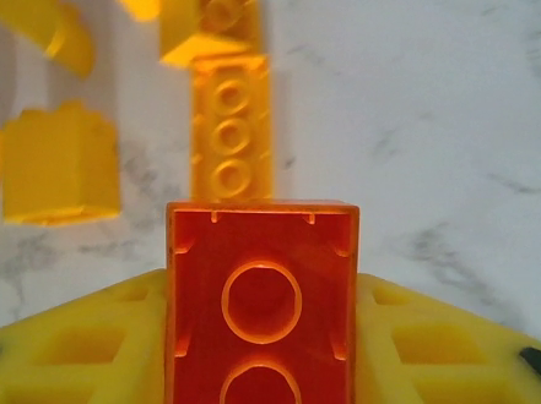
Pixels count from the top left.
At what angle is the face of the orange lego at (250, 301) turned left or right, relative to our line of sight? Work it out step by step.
Normal (right, down, forward): x=-0.03, y=0.10, z=-0.99
Result: 4 degrees left
